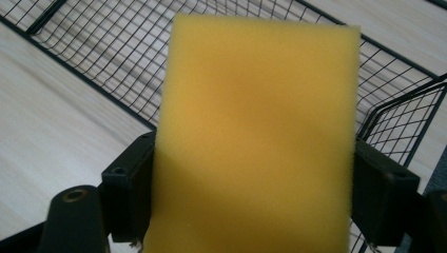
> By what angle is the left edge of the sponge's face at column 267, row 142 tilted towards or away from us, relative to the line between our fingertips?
4 deg away
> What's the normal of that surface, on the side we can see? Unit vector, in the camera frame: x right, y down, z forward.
[-0.05, -0.04, -1.00]
